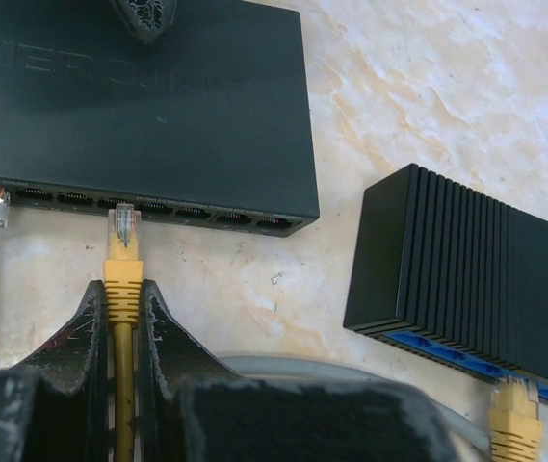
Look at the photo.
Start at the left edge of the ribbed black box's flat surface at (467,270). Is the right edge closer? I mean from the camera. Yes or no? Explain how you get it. Normal (right, down, forward): x=0.46, y=-0.32, z=-0.83
Result: no
